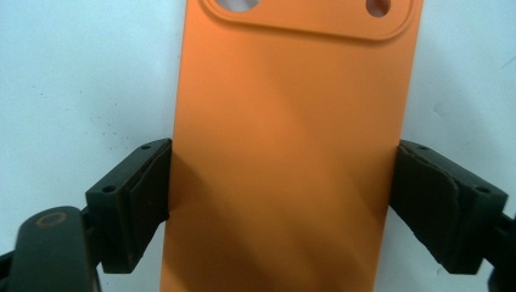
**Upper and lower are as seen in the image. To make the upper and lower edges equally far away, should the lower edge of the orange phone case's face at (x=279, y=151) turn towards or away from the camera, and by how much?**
Turn it 7° towards the camera.

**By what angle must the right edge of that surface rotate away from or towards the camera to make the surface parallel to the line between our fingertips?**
Turn it 1° away from the camera.

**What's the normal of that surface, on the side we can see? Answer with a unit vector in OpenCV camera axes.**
x=-0.01, y=0.10, z=-0.99

